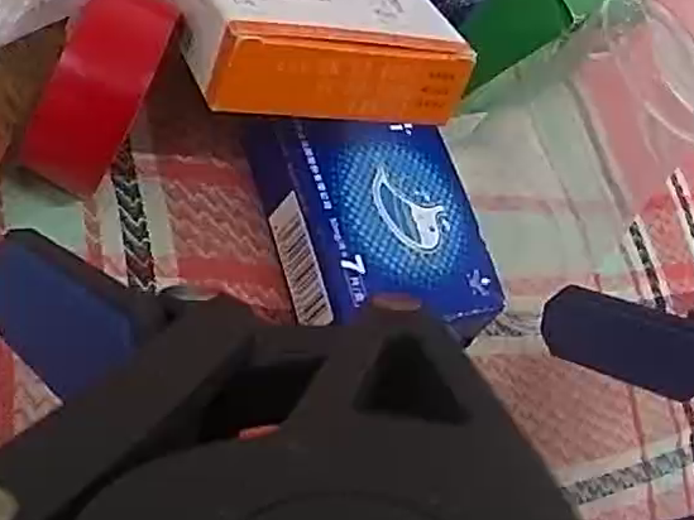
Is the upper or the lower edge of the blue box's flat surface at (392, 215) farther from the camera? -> Upper.
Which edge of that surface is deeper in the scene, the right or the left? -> Right.
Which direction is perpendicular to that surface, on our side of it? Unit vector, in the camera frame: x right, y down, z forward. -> (0.54, -0.47, -0.70)
